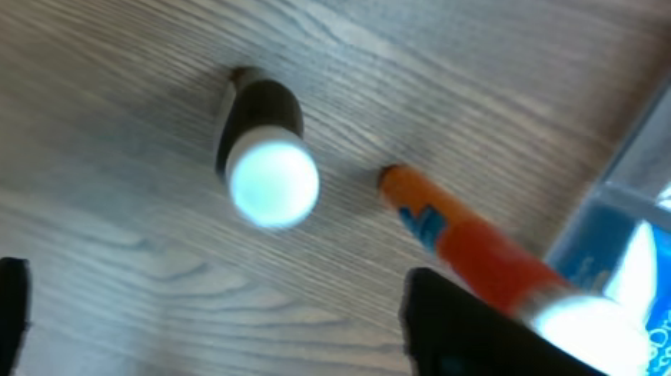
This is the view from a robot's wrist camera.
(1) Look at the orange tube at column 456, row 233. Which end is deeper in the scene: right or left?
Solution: left
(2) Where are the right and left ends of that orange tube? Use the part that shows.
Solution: column 543, row 309 and column 383, row 170
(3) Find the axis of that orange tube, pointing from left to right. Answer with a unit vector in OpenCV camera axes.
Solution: [0.26, 0.35, -0.90]
